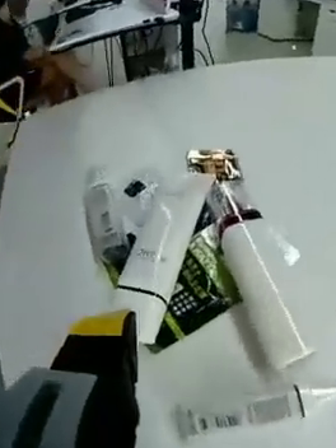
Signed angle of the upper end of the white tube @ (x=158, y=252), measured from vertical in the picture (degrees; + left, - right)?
-21

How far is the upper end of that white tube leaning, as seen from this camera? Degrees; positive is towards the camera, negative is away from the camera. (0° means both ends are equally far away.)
-37

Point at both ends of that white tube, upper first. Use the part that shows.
(x=193, y=167) and (x=127, y=337)

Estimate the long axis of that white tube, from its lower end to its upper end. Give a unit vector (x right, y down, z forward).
x=0.30, y=-0.72, z=0.63

